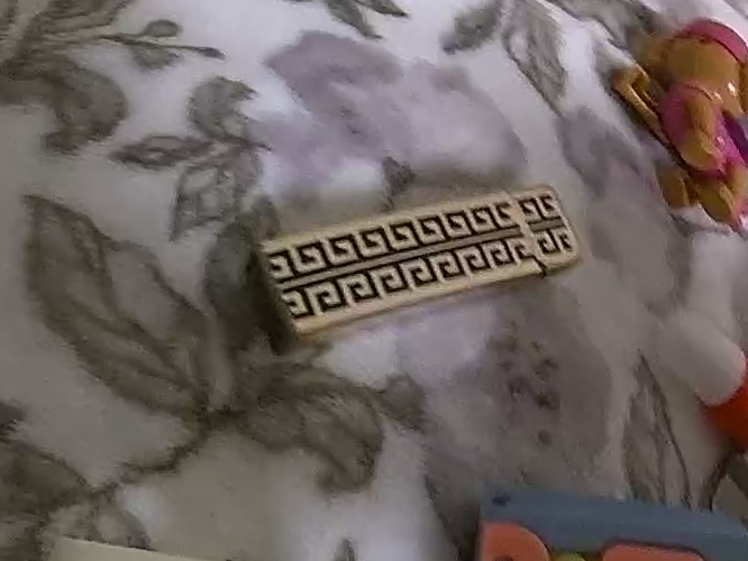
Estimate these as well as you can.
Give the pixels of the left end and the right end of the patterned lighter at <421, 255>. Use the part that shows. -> <267, 298> and <574, 219>
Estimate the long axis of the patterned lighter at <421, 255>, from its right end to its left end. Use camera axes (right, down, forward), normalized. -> (-0.85, 0.25, -0.47)
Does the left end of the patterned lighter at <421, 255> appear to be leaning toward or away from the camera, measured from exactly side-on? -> toward
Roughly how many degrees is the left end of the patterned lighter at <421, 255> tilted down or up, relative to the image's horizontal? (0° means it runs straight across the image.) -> down by 14 degrees
